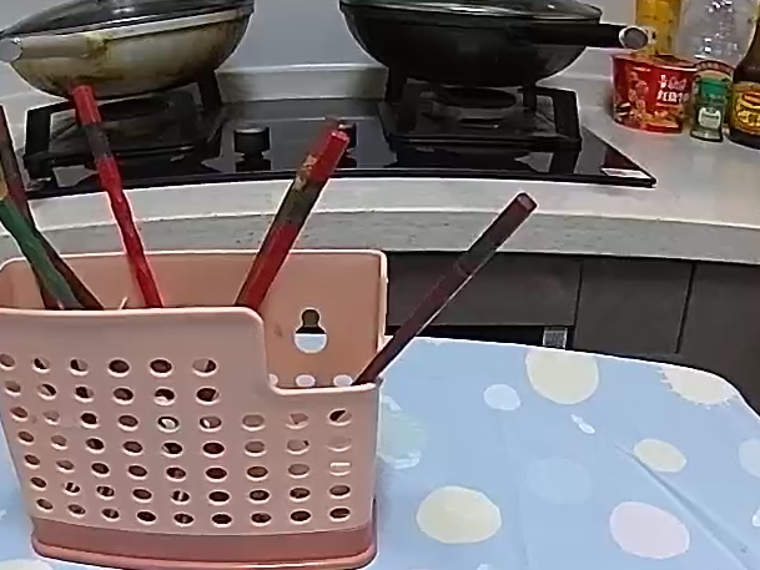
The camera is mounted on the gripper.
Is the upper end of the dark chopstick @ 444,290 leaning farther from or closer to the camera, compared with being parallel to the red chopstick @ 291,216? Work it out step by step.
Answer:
Ends: upper 530,197; lower 359,385
Axis, lower to upper (right, down, forward): (0.47, -0.60, -0.65)
Other ends: upper 341,125; lower 243,308
Other axis, lower to upper: (0.48, -0.79, -0.39)
Result: closer
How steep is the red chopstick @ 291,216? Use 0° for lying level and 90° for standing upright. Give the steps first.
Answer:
Ends: upper 341,125; lower 243,308
Axis, lower to upper (right, down, forward): (0.48, -0.79, -0.39)
Up: (0.02, -0.91, -0.40)
Result: 62°
